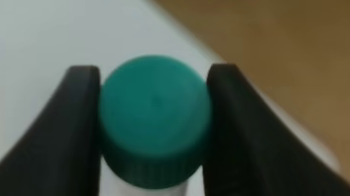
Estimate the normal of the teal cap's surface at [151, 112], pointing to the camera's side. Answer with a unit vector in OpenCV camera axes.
x=0.09, y=-0.51, z=-0.86
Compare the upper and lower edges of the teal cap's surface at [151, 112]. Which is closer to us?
the lower edge
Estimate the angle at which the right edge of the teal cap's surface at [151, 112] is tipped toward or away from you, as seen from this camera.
4 degrees away from me
